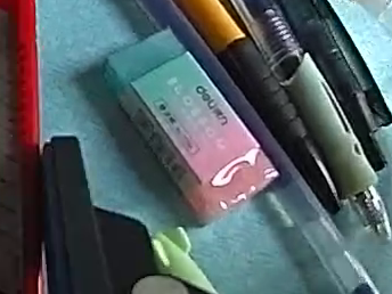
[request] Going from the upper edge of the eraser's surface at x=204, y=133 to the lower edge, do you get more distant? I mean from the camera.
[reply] No.
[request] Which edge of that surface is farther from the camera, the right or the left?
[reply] Right.
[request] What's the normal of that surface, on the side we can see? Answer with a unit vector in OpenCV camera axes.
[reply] [0.33, -0.37, -0.87]
